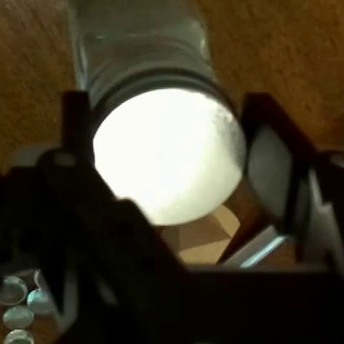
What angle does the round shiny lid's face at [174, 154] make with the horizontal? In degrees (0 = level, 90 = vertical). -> 13°
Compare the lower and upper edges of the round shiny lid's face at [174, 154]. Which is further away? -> lower
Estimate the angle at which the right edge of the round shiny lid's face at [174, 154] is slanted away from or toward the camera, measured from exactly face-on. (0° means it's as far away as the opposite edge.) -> away by 12°
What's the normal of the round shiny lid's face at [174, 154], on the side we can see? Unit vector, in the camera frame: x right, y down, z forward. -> [0.19, 0.44, -0.88]
